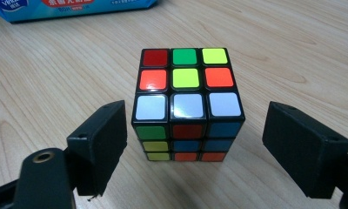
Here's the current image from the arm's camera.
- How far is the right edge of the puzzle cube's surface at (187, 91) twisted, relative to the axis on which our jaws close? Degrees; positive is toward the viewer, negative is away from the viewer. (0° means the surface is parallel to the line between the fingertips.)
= 2
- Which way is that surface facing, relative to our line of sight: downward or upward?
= upward
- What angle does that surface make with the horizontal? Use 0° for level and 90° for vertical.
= 4 degrees
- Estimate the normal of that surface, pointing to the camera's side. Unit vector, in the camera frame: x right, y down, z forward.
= [-0.04, -0.53, -0.85]
